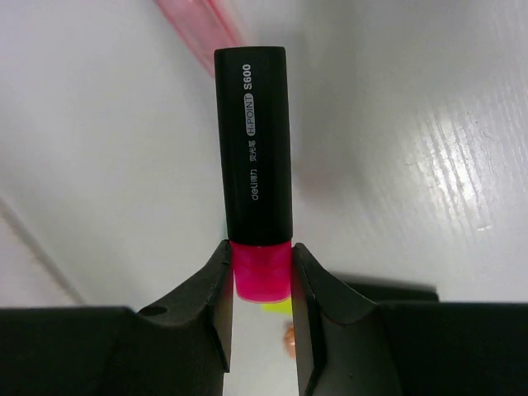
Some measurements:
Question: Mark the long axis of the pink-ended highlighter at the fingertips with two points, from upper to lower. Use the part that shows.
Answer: 248,46 and 266,302

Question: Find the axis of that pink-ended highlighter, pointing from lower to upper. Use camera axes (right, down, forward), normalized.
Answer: x=-0.06, y=-0.92, z=-0.38

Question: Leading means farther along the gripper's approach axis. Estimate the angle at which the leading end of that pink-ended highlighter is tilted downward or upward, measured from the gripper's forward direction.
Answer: 64° up

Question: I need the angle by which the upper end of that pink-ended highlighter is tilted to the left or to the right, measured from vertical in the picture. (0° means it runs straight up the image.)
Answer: 4° left

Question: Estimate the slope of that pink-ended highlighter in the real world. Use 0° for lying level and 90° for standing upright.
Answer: 3°

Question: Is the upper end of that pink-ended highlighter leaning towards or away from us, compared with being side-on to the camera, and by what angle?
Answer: 22° towards

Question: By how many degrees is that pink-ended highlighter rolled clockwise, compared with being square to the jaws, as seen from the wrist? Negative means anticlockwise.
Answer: -3

